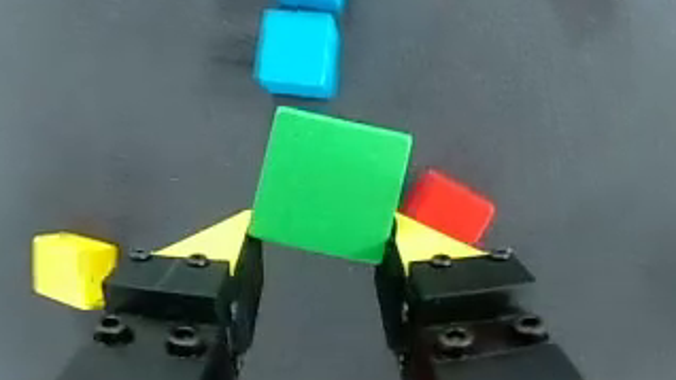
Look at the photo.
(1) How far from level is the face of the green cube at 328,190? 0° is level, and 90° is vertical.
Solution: 5°
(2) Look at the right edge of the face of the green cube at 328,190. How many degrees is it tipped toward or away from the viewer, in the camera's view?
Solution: 0°
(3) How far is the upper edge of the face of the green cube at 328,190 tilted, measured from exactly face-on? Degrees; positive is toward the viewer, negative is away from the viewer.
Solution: 6
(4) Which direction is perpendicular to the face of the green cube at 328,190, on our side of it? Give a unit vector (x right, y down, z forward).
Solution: x=0.02, y=0.11, z=-0.99
